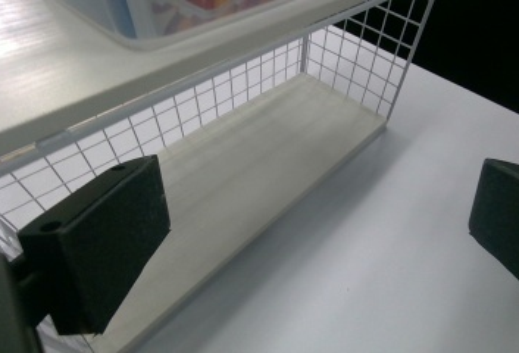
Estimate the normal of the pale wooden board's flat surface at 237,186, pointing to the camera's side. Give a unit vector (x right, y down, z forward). [-0.01, -0.64, -0.77]
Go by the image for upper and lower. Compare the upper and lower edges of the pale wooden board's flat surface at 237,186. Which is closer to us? Lower
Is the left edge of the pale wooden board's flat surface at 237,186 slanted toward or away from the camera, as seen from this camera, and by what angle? Away by 4°
